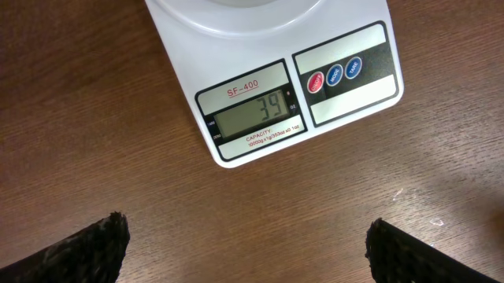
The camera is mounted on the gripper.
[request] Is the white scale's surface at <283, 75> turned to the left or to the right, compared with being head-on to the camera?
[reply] right
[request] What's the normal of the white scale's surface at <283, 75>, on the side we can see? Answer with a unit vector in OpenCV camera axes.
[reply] [0.07, 0.26, -0.96]
